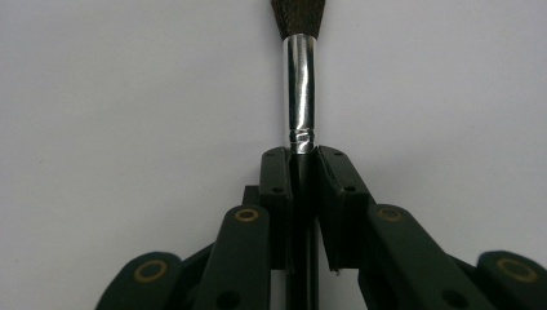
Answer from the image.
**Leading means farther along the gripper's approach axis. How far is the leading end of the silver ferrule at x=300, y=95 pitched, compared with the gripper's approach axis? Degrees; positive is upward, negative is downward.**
65

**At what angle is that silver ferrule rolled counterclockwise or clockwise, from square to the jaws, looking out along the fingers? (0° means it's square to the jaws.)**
1 degree CCW.

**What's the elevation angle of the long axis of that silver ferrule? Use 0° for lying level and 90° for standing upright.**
2 degrees.

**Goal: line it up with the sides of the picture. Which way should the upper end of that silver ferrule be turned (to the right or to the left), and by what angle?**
Turn it 1 degree right.

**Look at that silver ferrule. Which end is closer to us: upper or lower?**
Lower.

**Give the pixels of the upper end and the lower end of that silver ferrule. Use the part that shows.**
x=298, y=34 and x=301, y=153

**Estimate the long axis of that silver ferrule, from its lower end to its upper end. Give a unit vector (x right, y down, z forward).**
x=-0.01, y=-0.99, z=0.10

